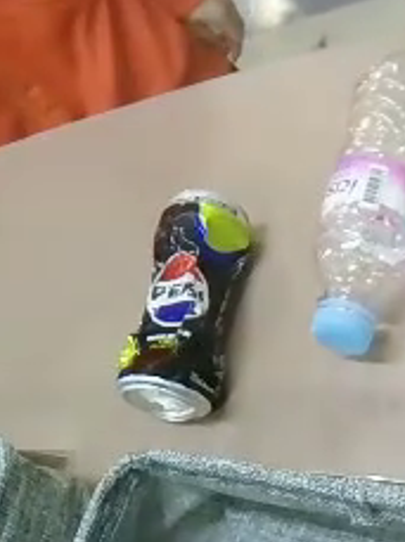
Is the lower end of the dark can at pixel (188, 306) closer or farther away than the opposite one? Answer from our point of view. closer
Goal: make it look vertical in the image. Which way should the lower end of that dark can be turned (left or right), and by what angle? turn it 15 deg right
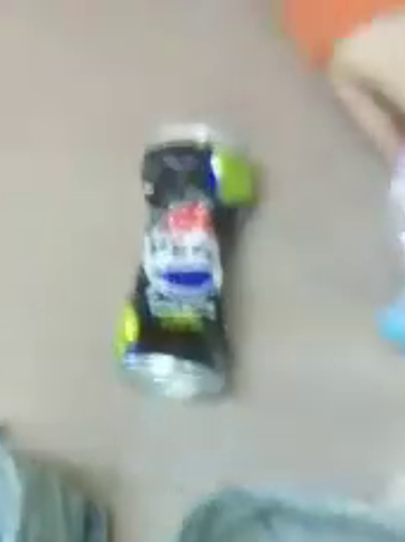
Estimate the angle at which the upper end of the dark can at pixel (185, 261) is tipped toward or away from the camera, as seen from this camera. 21 deg away from the camera
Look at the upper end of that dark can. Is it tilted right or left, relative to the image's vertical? right
